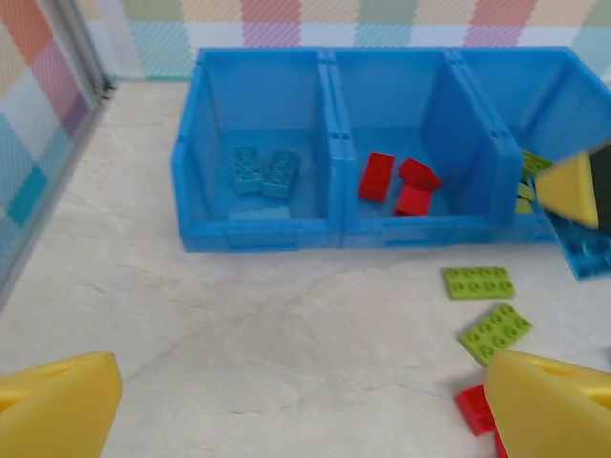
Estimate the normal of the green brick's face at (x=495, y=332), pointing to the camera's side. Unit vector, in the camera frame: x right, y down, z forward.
(0.01, -0.63, -0.77)
